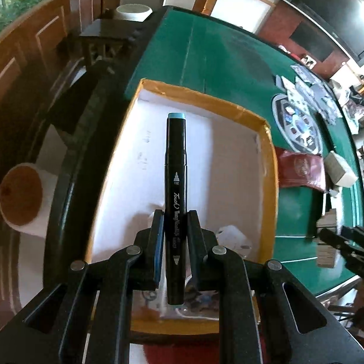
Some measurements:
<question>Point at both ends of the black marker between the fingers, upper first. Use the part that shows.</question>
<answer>(176, 113) and (175, 304)</answer>
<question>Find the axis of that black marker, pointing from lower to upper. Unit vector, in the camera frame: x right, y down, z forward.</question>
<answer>[0.00, -0.99, 0.13]</answer>
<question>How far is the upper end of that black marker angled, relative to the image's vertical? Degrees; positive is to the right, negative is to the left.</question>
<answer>0</answer>
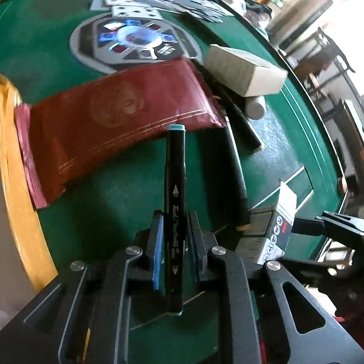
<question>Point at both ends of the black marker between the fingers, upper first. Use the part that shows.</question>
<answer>(176, 124) and (173, 315)</answer>
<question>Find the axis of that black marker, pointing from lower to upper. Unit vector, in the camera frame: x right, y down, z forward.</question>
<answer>[0.01, -1.00, 0.02]</answer>
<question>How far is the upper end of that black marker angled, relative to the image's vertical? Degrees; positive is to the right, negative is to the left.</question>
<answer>1</answer>
